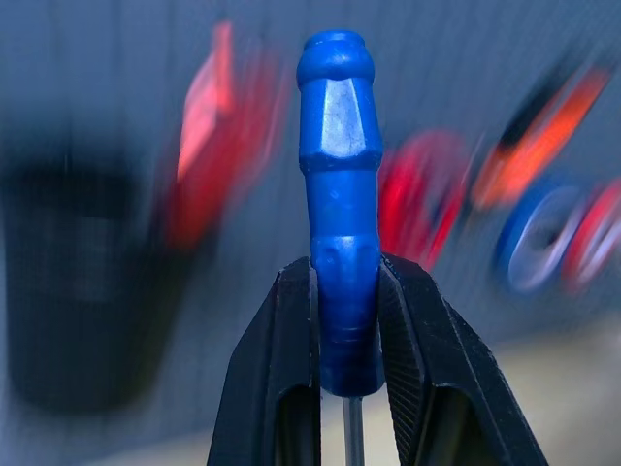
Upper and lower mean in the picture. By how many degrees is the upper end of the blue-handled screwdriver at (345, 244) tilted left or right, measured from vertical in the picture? left by 3°
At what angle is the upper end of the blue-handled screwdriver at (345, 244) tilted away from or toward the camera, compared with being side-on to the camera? toward the camera by 5°
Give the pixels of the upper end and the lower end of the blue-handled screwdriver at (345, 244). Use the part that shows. (332, 31) and (356, 464)
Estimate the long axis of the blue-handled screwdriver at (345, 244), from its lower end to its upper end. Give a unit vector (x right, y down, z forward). [-0.06, -1.00, -0.04]
